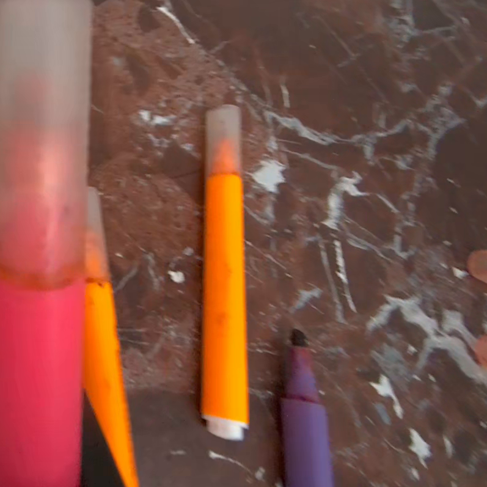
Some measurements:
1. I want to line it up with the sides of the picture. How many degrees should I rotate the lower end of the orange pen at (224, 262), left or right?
0 degrees
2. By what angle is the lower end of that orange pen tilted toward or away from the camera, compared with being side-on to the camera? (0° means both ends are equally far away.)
toward by 19 degrees
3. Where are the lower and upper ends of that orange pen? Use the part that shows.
(223, 438) and (224, 105)
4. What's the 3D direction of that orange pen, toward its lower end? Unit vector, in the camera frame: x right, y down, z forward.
x=-0.02, y=0.94, z=-0.33
